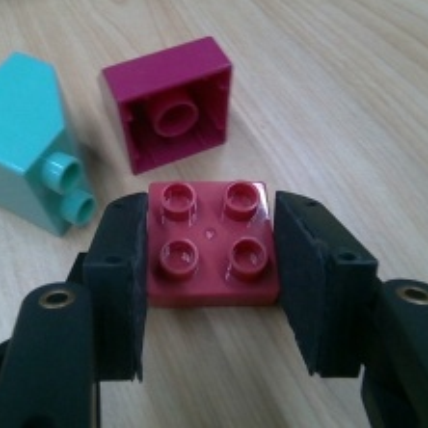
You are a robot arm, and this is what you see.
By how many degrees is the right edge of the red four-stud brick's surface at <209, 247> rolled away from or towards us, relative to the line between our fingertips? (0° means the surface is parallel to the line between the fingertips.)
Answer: 0°.
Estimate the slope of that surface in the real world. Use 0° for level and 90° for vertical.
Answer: 3°.
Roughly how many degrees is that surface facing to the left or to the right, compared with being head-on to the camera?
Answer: 4° to the right.
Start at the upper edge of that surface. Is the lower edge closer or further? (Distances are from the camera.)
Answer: Closer.
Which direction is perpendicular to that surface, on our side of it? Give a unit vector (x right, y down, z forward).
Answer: [0.08, -0.46, -0.89]
